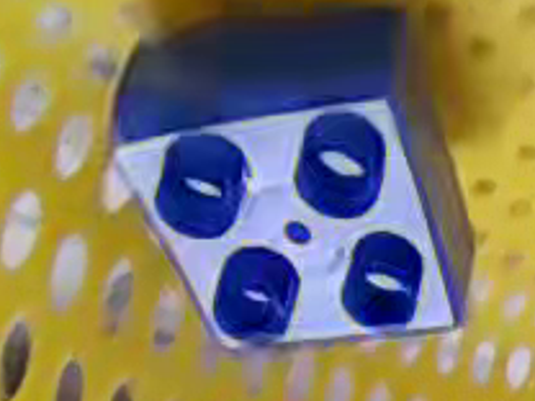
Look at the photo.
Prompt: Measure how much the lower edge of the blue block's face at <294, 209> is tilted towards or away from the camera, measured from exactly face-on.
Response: Away from the camera by 37°

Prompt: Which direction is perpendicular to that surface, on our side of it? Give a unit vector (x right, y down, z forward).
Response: (-0.11, 0.59, -0.80)

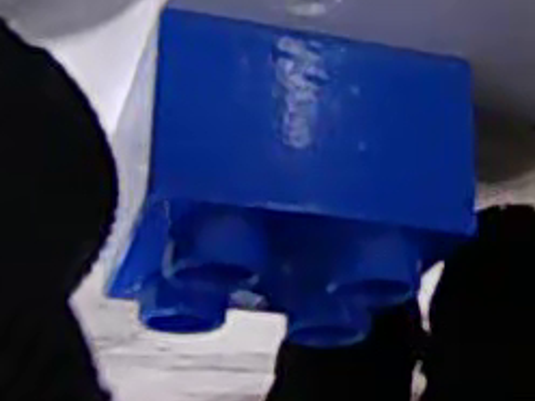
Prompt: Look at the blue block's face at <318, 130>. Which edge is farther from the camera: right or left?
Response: The right edge

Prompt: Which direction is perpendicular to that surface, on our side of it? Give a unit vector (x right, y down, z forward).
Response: (0.25, -0.34, -0.91)

